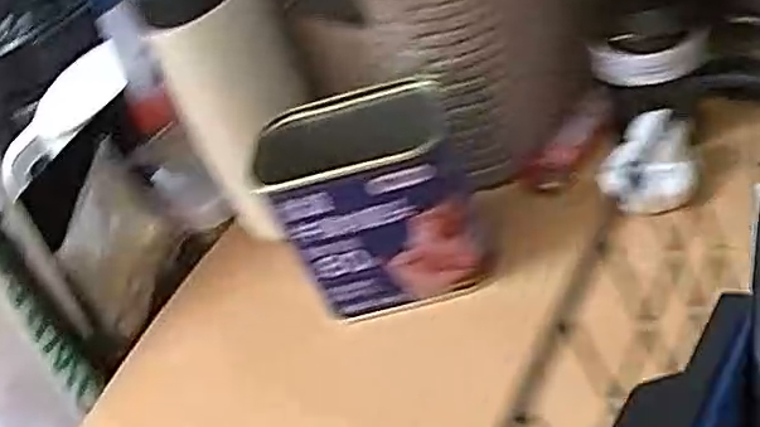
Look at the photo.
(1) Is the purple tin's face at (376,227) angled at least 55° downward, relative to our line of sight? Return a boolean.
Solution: false
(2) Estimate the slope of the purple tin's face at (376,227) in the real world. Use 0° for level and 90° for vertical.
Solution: 89°
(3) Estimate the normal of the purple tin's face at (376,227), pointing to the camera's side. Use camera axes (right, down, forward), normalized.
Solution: [-0.03, 0.70, -0.72]
